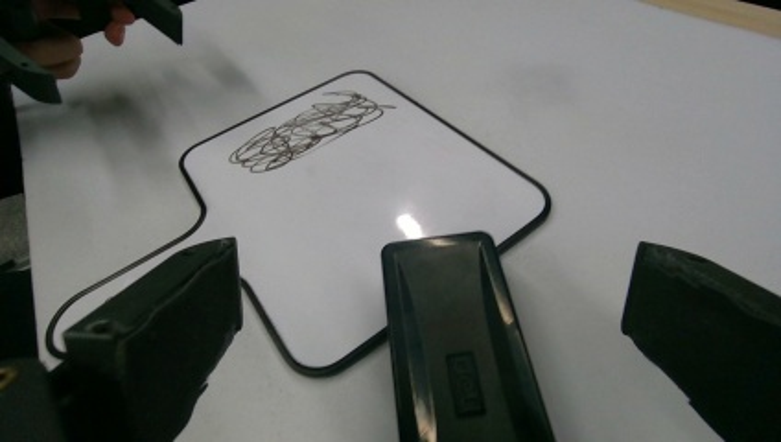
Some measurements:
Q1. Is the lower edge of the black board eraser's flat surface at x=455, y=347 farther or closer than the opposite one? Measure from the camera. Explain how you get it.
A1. Normal (right, down, forward): x=-0.12, y=-0.61, z=-0.78
Result: closer

